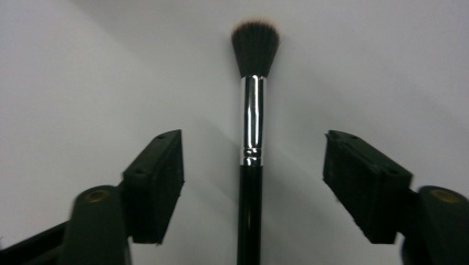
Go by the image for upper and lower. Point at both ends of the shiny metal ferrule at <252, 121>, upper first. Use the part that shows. <253, 75> and <251, 165>
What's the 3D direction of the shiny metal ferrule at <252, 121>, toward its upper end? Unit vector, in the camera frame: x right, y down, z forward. x=0.04, y=-1.00, z=0.08
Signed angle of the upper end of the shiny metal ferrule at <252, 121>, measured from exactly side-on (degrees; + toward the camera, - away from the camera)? -7
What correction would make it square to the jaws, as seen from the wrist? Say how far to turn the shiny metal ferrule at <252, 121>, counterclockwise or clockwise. Turn it counterclockwise by 2 degrees
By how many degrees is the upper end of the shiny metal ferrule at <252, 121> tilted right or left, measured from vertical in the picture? Right by 2 degrees
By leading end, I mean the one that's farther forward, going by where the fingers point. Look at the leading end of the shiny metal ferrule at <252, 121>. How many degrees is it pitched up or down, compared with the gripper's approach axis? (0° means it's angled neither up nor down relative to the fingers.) Up by 68 degrees
